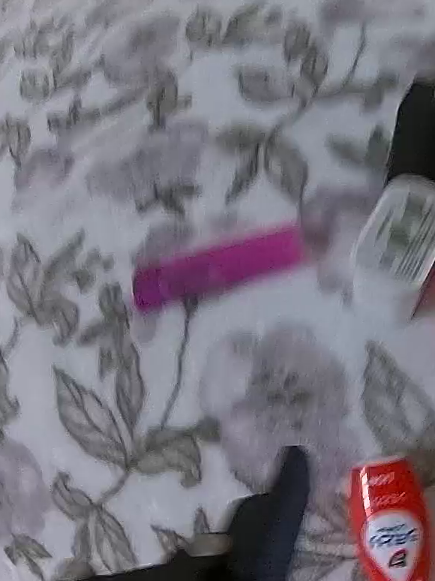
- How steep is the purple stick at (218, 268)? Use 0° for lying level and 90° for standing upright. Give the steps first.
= Ends: right (306, 246); left (132, 292)
Axis, left to right (right, down, forward): x=0.94, y=-0.23, z=-0.24
Up: x=-0.34, y=-0.33, z=-0.88
Result: 2°
